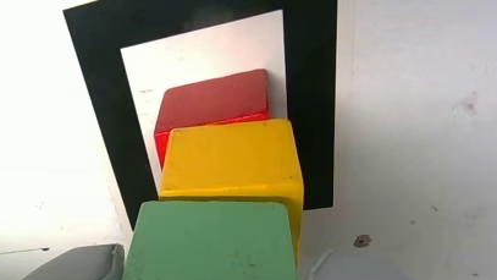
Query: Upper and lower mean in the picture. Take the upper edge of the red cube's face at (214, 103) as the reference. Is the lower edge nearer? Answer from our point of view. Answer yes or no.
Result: Yes
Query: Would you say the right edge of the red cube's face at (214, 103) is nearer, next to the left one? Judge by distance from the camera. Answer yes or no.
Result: Yes
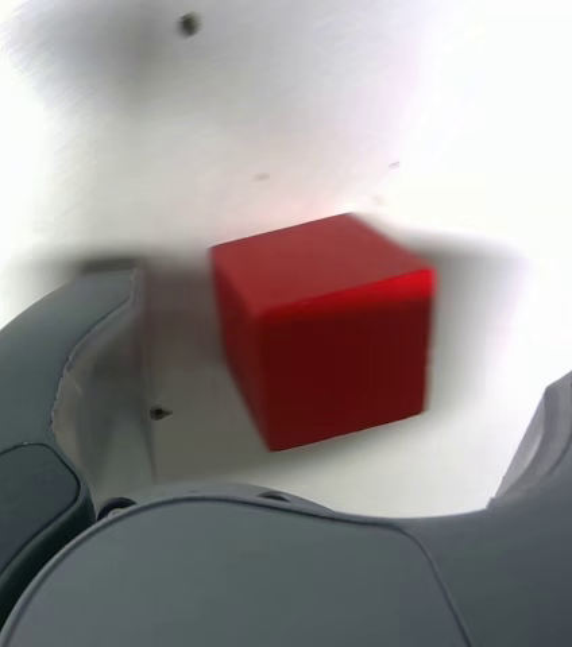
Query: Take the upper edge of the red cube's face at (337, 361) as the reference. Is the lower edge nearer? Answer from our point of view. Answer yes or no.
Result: No
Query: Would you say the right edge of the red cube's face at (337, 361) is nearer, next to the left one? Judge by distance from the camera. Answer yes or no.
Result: No
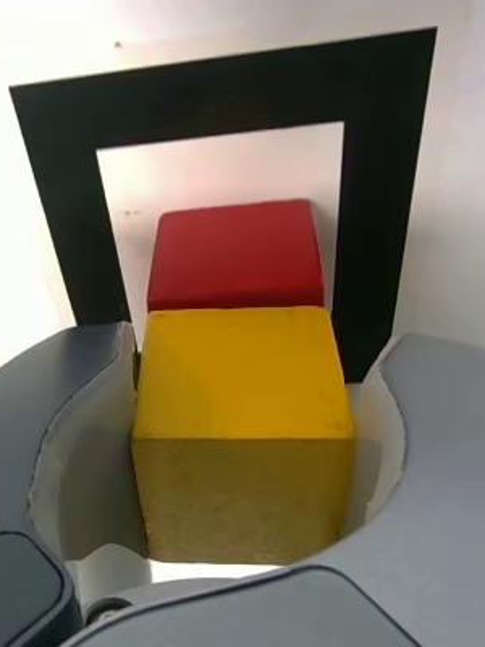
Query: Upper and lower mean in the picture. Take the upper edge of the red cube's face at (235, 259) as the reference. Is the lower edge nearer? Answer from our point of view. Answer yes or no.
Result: Yes
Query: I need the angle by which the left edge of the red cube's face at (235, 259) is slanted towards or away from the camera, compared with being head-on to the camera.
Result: Away by 6 deg
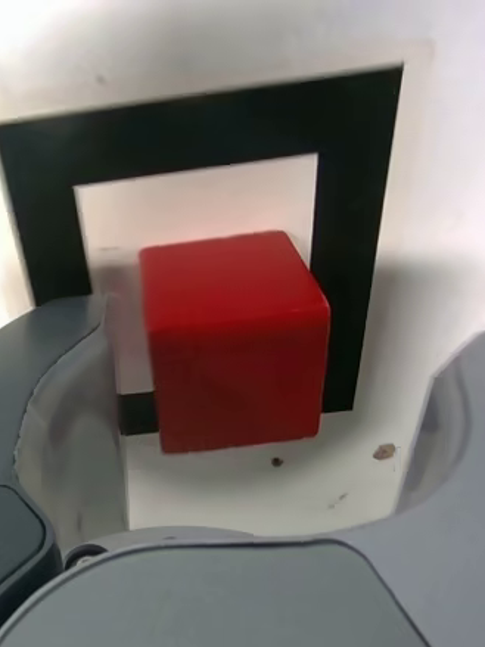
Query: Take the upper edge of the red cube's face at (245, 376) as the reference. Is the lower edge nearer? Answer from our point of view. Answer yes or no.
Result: No
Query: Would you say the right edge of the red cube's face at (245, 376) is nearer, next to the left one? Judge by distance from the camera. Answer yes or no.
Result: No
